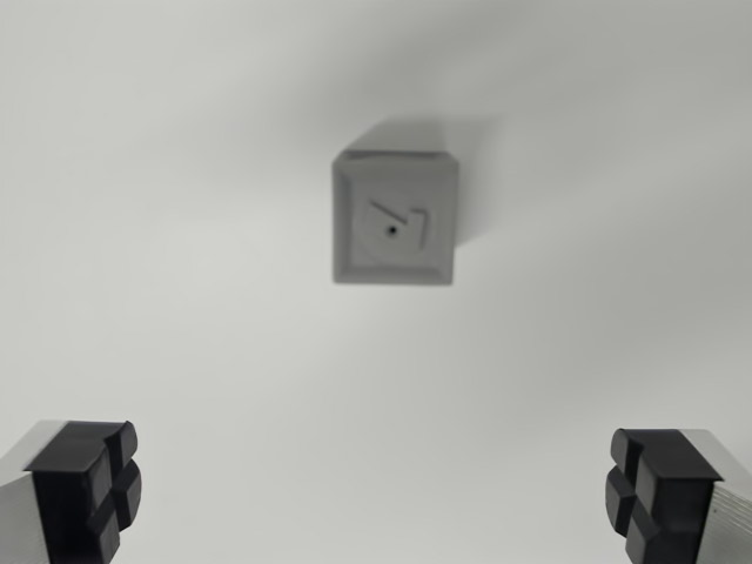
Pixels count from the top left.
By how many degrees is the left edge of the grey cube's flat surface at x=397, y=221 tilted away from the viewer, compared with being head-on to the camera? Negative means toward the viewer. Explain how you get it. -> Normal (right, down, forward): (-0.01, 0.29, -0.96)
Result: -2
